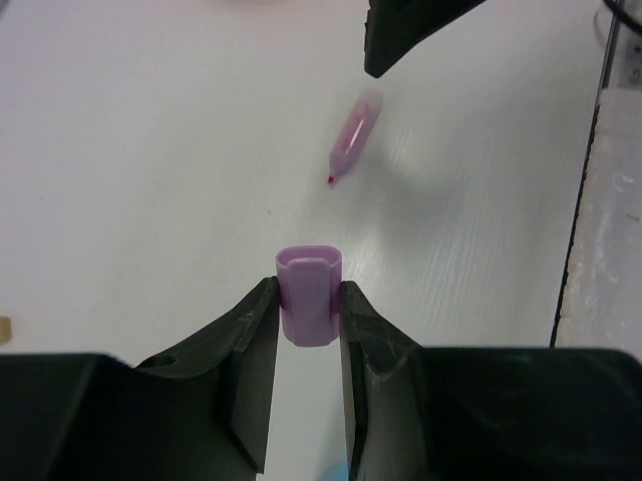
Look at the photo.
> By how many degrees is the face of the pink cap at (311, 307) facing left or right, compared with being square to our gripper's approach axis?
right by 1°
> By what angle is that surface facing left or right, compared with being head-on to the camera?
left by 1°
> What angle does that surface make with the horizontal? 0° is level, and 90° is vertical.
48°
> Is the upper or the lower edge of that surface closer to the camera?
upper
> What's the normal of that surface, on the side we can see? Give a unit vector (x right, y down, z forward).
x=0.01, y=0.53, z=-0.85
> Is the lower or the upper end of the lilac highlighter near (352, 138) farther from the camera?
upper
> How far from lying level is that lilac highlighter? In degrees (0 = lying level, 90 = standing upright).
3°
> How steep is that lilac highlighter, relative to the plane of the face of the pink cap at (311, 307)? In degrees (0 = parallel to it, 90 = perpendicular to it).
40°
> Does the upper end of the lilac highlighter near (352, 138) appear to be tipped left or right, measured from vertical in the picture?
right
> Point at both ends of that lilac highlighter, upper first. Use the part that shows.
(377, 90) and (329, 183)
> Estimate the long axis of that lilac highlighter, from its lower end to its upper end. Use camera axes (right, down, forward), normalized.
x=0.44, y=-0.87, z=0.23
